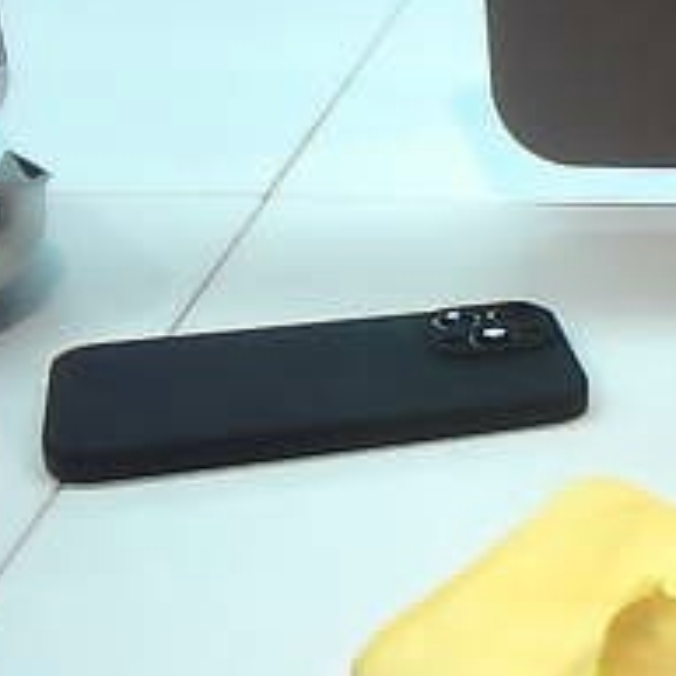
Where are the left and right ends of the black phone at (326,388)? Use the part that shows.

(39,422) and (583,357)

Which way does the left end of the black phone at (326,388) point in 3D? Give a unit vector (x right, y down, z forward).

[-0.99, 0.12, -0.04]

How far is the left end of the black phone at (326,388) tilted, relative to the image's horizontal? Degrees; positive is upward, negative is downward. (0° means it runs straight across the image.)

-7

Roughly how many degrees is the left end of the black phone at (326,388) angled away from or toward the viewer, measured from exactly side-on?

toward by 2°

